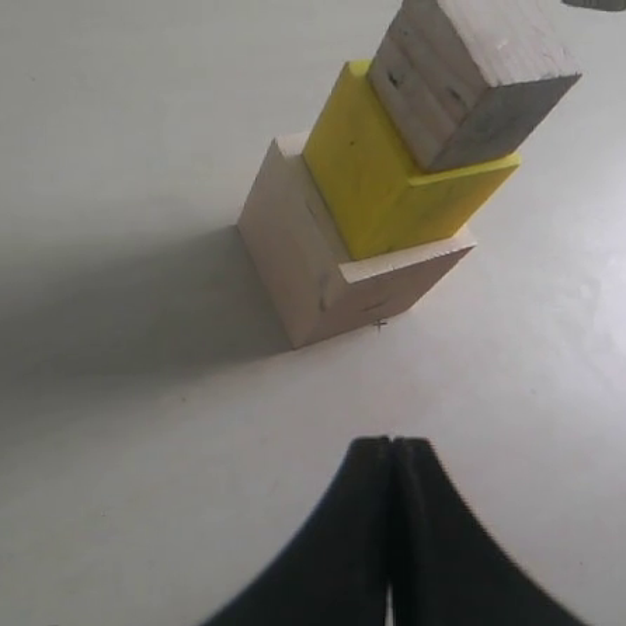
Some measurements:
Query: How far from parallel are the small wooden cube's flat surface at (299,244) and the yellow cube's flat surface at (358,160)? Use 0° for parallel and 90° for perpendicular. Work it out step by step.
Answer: Normal (right, down, forward): (-0.85, 0.27, -0.45)
Other normal: (-0.84, 0.25, -0.48)
Result: 2 deg.
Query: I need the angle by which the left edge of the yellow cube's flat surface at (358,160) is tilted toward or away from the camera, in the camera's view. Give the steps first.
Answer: Normal (right, down, forward): (-0.84, 0.25, -0.48)
Result: Away from the camera by 55 deg.
